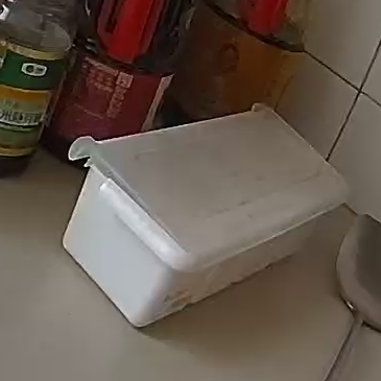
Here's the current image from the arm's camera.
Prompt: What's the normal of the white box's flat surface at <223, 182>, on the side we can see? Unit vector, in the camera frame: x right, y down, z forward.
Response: x=0.45, y=-0.77, z=-0.46

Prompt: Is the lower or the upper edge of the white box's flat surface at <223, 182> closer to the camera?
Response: the lower edge

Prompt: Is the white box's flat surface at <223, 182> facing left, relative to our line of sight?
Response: no

